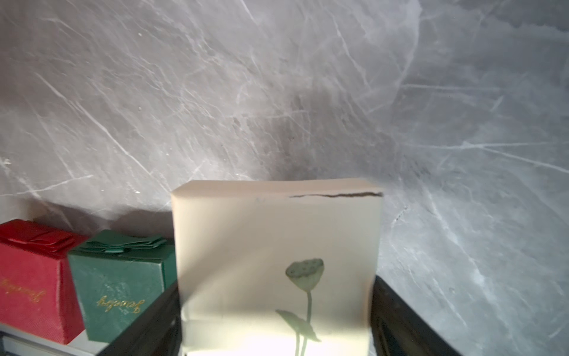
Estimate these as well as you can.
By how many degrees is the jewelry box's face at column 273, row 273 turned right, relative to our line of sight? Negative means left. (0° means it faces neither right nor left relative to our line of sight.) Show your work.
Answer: Normal (right, down, forward): [0.07, 0.17, -0.98]
Result: 1
